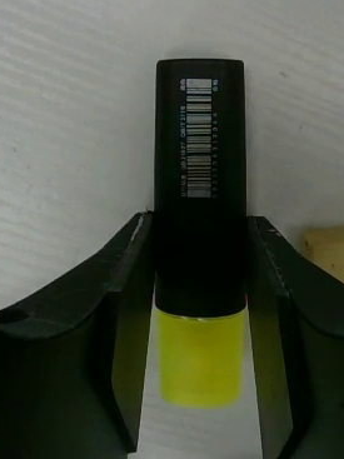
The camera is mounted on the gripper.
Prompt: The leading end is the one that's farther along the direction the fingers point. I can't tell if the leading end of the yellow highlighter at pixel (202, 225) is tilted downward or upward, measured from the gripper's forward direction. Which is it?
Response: Up

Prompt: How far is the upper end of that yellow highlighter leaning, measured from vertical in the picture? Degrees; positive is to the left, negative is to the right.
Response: 0

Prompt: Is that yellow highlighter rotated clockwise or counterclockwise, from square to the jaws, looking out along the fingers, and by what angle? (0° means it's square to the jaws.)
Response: 1 degree CW

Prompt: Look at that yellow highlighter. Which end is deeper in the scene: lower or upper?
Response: Lower

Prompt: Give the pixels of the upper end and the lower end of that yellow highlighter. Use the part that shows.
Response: (203, 59) and (201, 407)

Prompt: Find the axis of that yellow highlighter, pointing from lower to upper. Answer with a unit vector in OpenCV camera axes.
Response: [-0.01, -0.95, -0.30]

